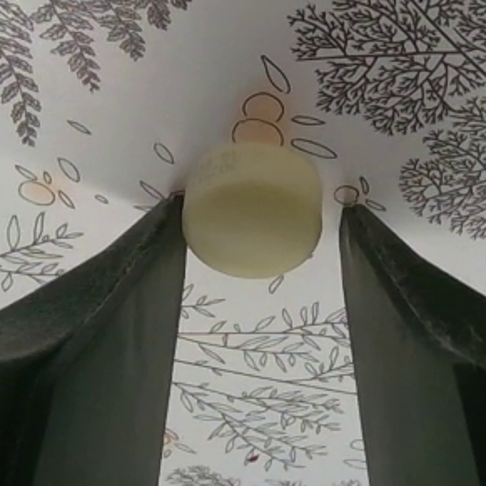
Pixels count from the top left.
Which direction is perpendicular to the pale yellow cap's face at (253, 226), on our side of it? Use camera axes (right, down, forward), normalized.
(-0.05, 0.60, -0.80)

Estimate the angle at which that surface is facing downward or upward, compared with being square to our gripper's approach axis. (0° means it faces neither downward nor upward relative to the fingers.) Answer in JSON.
{"direction": "up", "degrees": 23}

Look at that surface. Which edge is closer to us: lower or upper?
upper

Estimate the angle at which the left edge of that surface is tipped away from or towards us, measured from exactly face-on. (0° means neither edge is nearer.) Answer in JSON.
{"direction": "away", "degrees": 3}

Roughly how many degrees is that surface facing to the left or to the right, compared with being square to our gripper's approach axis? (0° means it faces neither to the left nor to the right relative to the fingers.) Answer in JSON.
{"direction": "left", "degrees": 1}

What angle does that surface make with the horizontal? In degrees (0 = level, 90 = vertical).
7°

